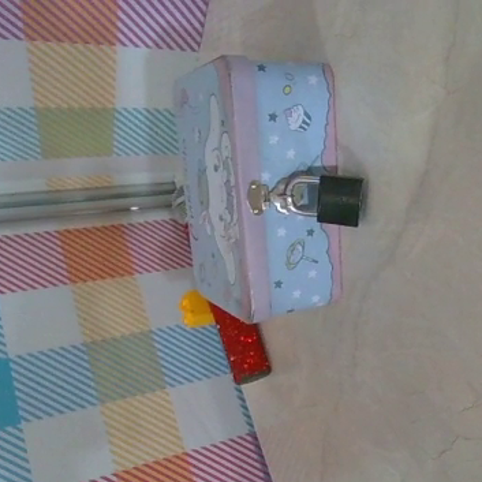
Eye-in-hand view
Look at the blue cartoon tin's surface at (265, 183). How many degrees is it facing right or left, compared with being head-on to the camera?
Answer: 26° right
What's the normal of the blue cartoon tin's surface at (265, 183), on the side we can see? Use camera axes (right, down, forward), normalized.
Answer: x=0.39, y=0.09, z=-0.92
